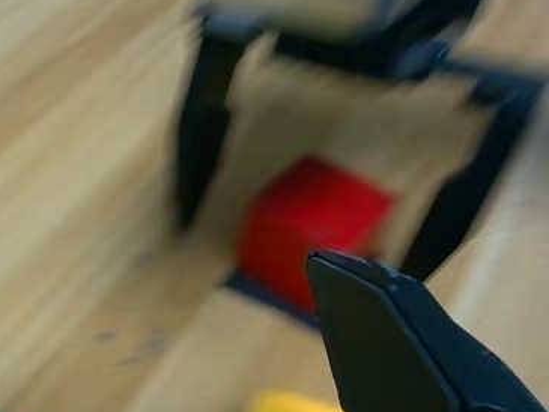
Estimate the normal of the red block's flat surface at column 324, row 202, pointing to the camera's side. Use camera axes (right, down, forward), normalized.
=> [0.17, -0.67, -0.72]
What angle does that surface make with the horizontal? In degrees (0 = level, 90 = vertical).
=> 1 deg
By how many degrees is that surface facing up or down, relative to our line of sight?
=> 44 deg up
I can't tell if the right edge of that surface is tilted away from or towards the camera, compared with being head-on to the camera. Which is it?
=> away from the camera
